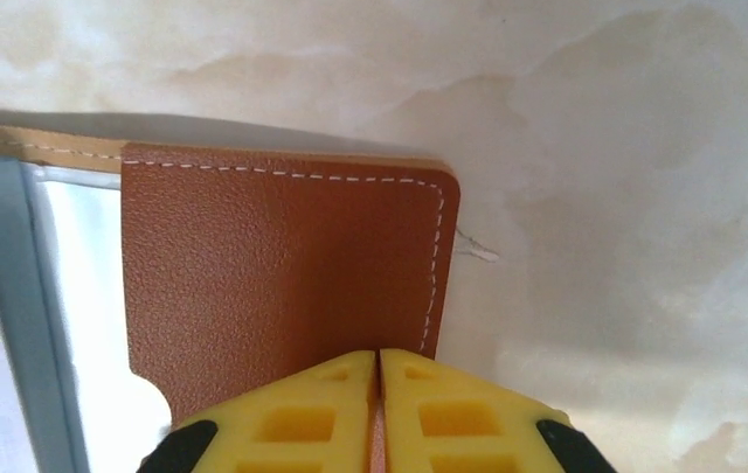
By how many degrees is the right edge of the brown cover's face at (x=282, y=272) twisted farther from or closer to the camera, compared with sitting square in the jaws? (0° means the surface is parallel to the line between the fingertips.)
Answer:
2° closer to the camera
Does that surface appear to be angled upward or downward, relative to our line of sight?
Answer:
downward
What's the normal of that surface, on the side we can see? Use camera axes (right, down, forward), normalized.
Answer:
[-0.03, 0.37, -0.93]
